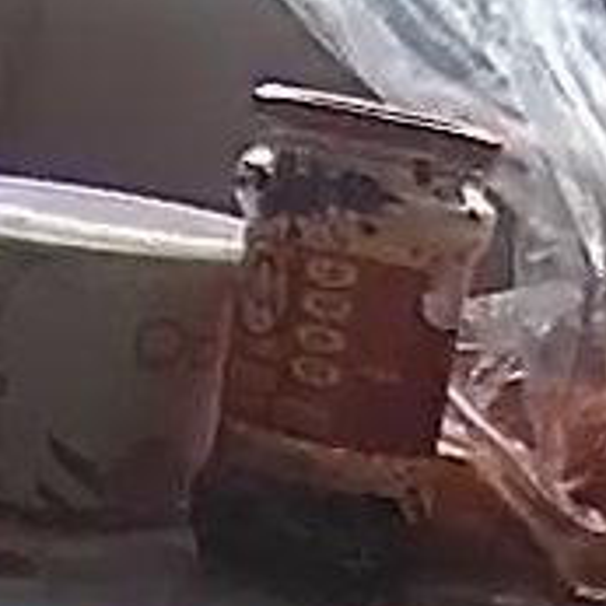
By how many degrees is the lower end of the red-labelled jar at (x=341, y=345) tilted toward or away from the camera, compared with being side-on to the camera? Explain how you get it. Ends: lower (x=304, y=591); upper (x=373, y=100)
Axis, upper to lower (right, down, forward): (-0.15, 0.98, 0.11)
Result: away by 7 degrees
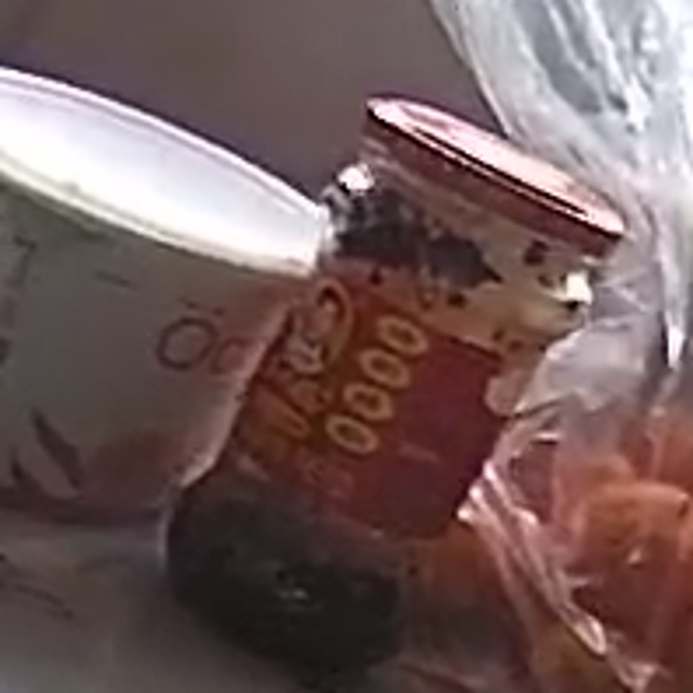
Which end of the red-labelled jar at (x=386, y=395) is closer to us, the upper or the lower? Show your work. Ends: lower (x=257, y=649); upper (x=514, y=144)
Axis, upper to lower (right, down, forward): (-0.43, 0.87, 0.24)
Result: upper
